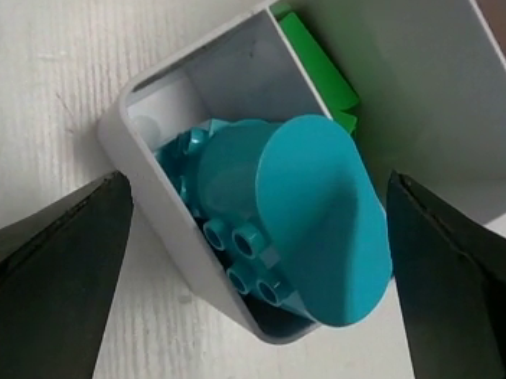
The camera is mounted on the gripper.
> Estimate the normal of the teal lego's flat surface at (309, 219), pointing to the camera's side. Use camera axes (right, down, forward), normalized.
x=0.47, y=0.06, z=-0.88
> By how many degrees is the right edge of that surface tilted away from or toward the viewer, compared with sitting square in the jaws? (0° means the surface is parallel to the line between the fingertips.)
Away from the viewer by 31 degrees.
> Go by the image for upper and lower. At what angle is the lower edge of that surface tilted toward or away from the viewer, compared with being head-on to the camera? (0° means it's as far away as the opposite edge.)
Away from the viewer by 7 degrees.
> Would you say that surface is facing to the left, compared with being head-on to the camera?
Nope.
